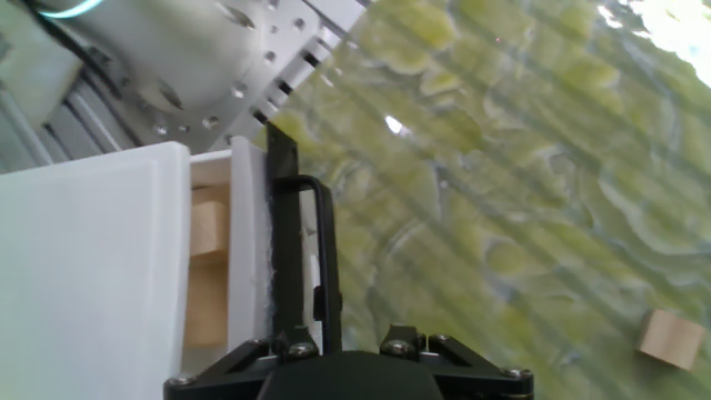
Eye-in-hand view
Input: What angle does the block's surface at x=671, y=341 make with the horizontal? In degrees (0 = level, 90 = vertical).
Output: 3 degrees
